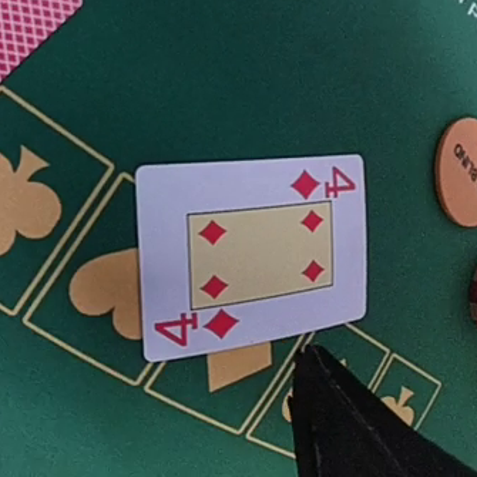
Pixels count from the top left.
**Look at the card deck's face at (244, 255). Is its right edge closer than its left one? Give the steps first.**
Normal (right, down, forward): x=0.44, y=0.10, z=-0.89
Result: Nope

